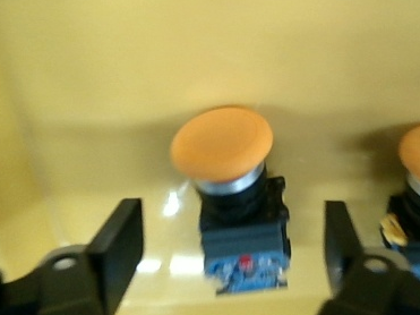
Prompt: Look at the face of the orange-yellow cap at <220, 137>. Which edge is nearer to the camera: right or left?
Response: right

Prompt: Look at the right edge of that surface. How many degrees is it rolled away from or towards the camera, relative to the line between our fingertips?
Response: towards by 6 degrees

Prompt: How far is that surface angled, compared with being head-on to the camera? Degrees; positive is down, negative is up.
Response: -43

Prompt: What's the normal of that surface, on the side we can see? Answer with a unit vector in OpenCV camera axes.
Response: [-0.19, -0.64, -0.75]

